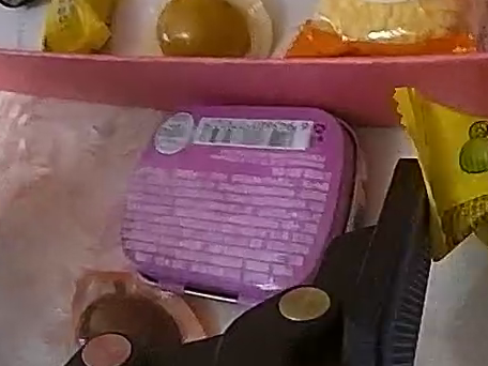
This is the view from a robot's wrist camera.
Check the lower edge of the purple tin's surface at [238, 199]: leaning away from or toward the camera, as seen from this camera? Toward the camera
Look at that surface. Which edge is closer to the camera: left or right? The right edge
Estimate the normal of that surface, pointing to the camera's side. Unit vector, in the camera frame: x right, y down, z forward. x=-0.46, y=-0.42, z=-0.78
